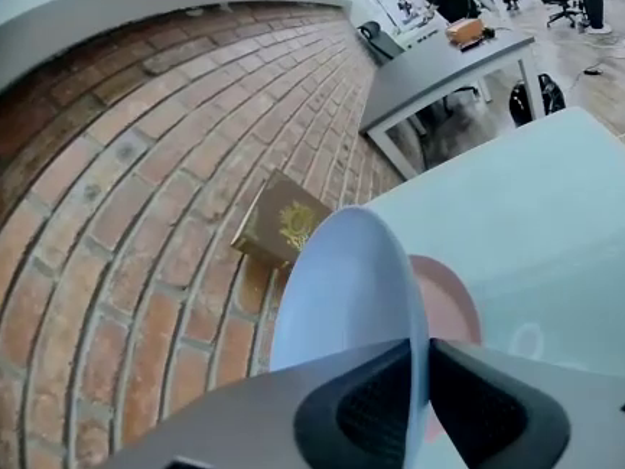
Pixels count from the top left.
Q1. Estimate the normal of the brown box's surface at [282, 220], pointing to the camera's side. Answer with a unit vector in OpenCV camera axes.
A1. [0.59, -0.34, -0.73]

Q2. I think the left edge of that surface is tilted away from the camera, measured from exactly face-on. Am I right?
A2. No

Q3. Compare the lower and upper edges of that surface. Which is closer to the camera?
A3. Lower

